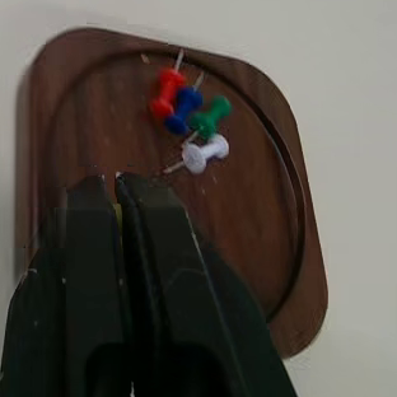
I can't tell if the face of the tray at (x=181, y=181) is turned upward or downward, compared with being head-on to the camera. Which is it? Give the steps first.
Normal (right, down, forward): (0.61, -0.23, -0.76)
Result: upward

